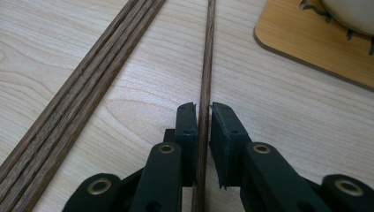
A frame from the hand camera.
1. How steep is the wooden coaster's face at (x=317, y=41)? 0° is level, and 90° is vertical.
0 degrees
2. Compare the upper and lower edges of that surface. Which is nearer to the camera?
the lower edge
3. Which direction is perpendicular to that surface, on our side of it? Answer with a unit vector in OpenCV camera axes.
x=-0.03, y=-0.30, z=-0.95
